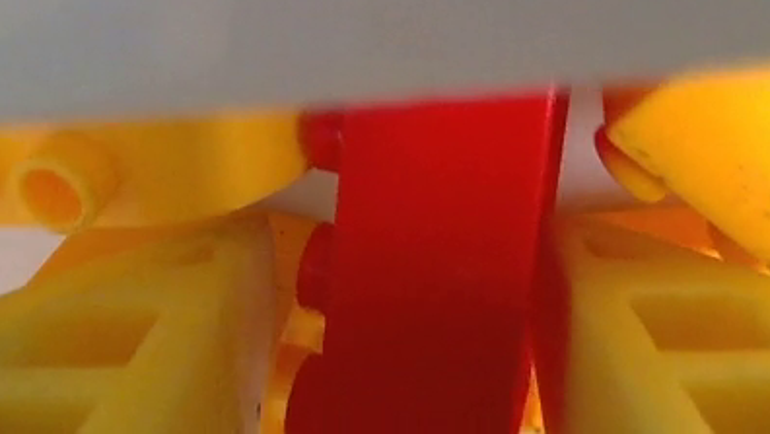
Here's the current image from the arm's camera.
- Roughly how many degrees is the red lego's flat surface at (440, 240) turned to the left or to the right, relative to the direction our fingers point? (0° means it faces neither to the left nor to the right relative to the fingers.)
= to the left by 10 degrees
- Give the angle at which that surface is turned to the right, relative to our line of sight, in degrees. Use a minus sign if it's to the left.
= -6
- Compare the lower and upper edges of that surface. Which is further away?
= the lower edge
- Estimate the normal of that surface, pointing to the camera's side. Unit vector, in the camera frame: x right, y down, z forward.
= (-0.16, 0.27, -0.95)
